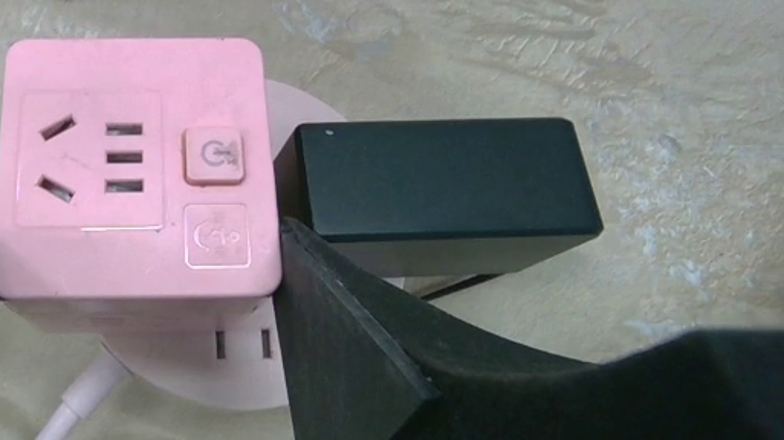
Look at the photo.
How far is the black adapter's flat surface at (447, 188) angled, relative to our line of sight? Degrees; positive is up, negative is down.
17
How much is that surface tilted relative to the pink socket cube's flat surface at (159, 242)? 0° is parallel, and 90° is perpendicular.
3 deg.
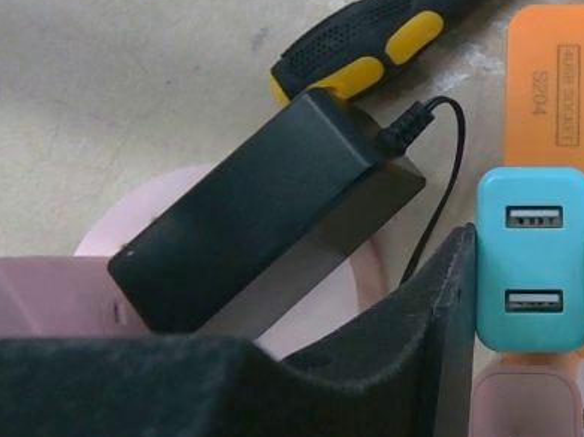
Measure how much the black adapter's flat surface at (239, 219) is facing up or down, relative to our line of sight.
Up by 4 deg.
